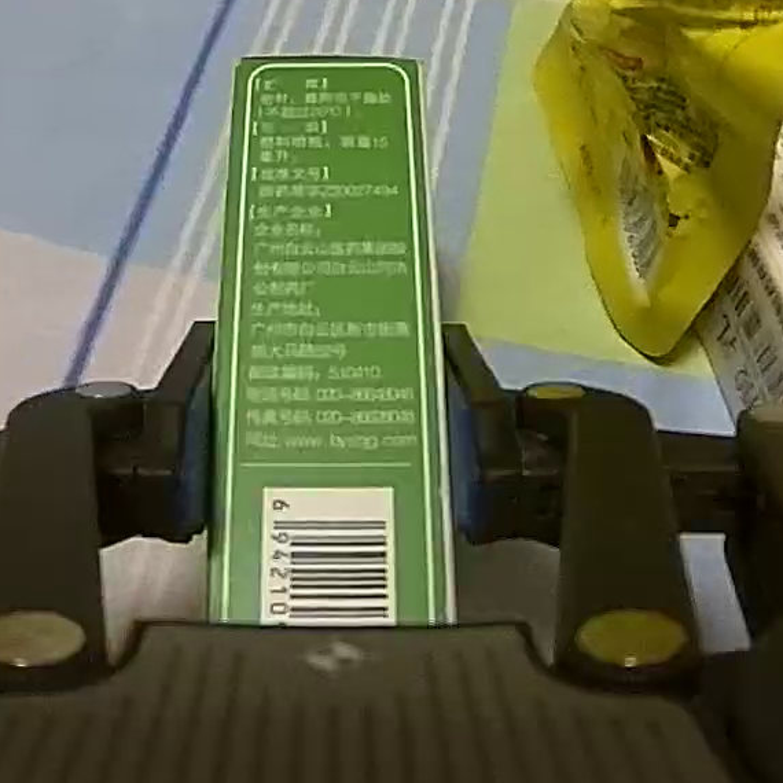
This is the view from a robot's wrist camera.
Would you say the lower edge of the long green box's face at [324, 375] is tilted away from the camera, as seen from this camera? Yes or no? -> no
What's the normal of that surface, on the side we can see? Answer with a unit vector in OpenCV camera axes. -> [0.03, -0.44, -0.90]
